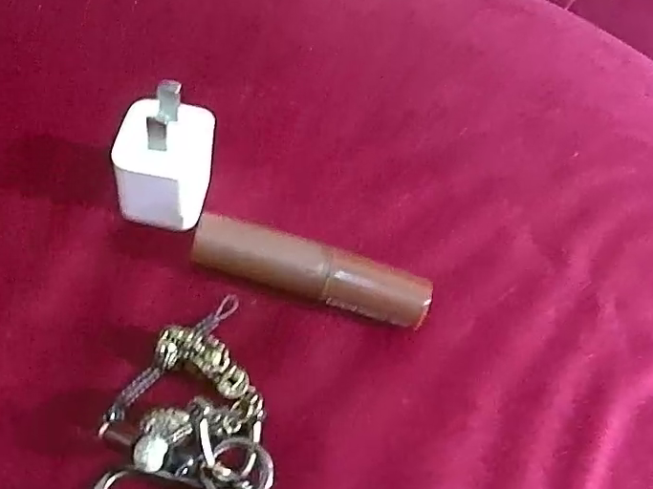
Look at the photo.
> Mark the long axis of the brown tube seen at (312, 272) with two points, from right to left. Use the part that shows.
(428, 312) and (193, 237)
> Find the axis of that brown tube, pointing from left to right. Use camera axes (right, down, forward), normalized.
(0.95, 0.29, 0.10)
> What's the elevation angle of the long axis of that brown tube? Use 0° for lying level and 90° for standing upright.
2°
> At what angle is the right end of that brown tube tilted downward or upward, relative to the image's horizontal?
down by 18°
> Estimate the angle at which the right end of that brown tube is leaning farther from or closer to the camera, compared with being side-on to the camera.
farther by 5°
